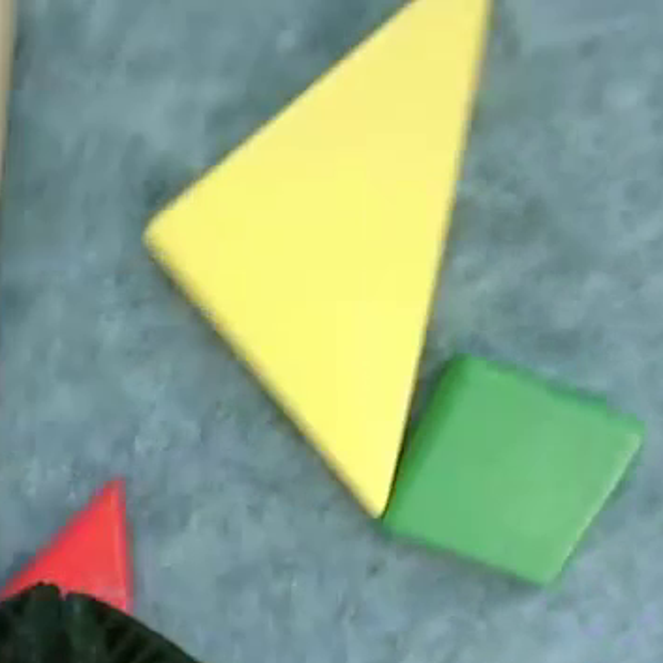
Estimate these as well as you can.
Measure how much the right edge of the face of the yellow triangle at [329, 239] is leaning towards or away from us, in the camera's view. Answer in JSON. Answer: {"direction": "away", "degrees": 8}
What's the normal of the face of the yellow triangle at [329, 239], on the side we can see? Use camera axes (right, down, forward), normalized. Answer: (0.15, 0.19, -0.97)
